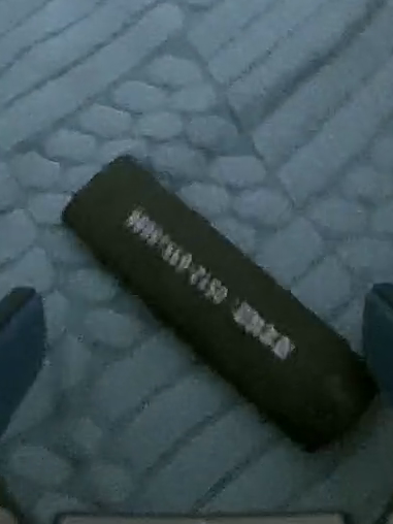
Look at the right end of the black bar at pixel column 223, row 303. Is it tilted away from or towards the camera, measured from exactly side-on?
Towards.
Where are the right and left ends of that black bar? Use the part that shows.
column 358, row 424 and column 89, row 179
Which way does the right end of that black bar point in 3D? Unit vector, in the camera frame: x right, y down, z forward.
x=0.71, y=0.65, z=-0.26
